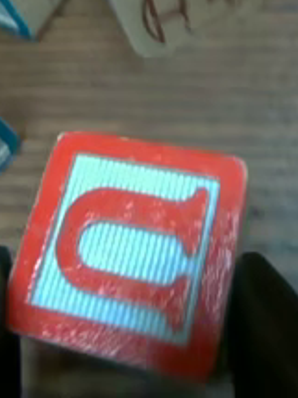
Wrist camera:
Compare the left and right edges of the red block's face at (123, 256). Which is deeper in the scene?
the left edge
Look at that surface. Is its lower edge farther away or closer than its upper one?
closer
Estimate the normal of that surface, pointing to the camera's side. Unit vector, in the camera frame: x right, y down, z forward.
(-0.12, -0.30, -0.95)
